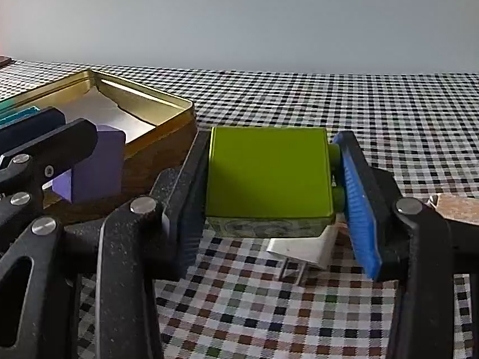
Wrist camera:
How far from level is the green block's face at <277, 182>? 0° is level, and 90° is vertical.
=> 34°
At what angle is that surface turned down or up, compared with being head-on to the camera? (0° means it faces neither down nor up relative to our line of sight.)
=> 17° up
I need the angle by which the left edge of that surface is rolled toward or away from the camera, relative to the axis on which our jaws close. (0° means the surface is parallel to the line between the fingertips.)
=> 1° away from the camera
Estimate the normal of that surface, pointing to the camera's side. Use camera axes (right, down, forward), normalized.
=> [-0.10, -0.31, -0.95]
